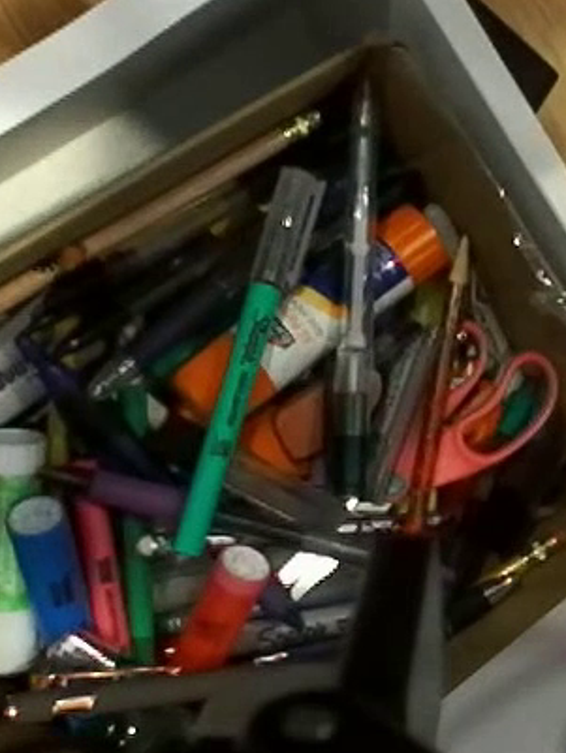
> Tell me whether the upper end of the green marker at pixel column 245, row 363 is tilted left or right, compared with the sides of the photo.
right
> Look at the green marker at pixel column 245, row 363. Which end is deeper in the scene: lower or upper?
the upper end
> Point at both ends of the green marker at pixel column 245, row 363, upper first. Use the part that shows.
column 306, row 172 and column 183, row 556
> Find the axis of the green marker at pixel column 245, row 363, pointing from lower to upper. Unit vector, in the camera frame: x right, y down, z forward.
x=0.29, y=-0.94, z=0.20
